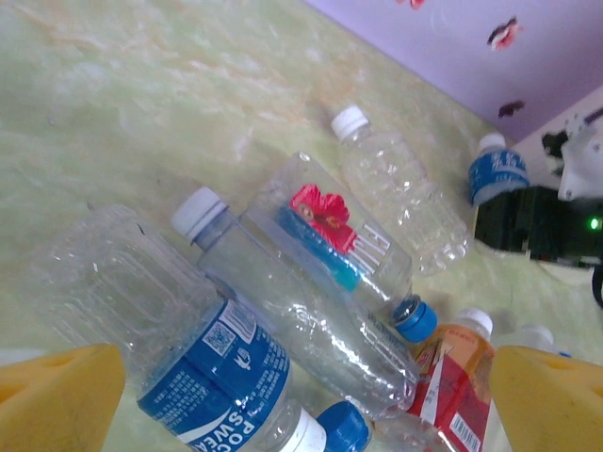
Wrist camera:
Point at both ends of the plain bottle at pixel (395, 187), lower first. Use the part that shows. (453, 262) and (338, 114)
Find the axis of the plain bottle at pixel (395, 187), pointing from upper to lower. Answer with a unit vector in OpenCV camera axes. x=0.55, y=0.80, z=-0.22
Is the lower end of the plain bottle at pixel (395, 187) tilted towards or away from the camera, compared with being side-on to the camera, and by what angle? 10 degrees towards.
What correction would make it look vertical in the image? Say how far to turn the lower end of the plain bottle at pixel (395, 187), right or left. Turn it 38 degrees left.
